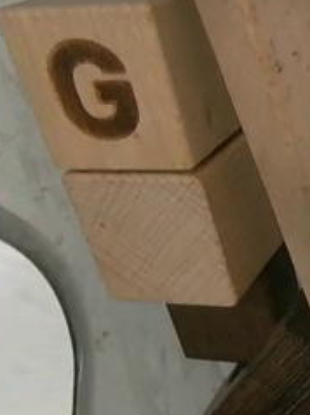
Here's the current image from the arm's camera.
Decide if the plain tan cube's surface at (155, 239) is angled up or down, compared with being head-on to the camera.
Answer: down
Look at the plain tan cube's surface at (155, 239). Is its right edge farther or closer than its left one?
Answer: closer
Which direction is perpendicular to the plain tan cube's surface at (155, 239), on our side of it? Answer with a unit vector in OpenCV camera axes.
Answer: x=-0.46, y=0.59, z=-0.67
